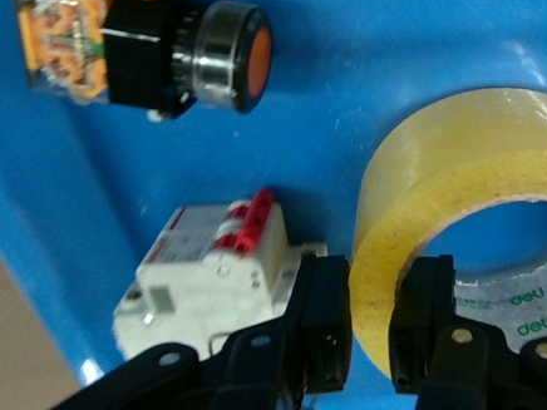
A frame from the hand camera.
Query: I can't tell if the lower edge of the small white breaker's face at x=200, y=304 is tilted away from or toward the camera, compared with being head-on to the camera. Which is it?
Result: Away.
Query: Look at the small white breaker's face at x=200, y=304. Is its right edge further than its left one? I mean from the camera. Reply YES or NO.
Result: NO
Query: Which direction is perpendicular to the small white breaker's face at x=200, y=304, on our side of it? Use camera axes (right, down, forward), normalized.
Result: (-0.18, 0.59, -0.79)
